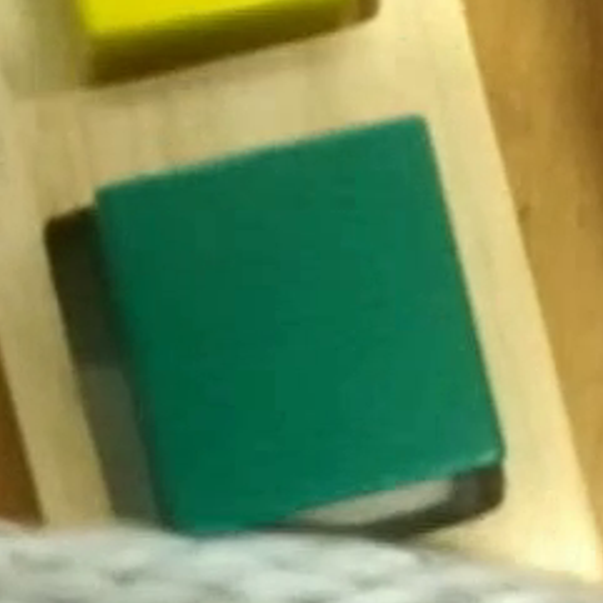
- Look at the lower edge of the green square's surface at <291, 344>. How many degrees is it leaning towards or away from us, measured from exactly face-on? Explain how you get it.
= Normal (right, down, forward): x=0.12, y=-0.11, z=-0.99
Result: 5° towards
